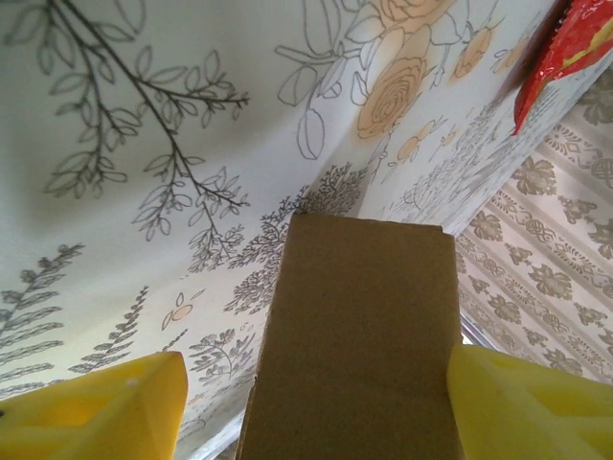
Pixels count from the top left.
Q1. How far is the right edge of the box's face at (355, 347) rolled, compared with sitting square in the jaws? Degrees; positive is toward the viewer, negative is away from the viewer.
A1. -5

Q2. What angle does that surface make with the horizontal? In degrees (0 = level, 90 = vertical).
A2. 89 degrees

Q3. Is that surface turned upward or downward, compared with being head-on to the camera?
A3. up

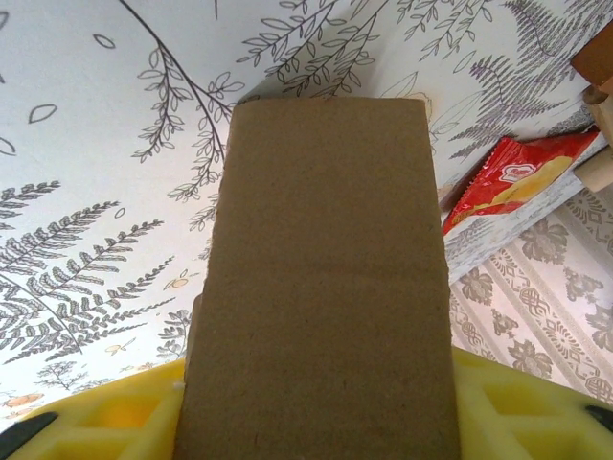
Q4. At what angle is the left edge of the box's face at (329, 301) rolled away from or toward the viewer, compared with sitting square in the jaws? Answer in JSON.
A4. {"direction": "toward", "degrees": 2}

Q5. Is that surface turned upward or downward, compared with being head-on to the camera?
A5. up

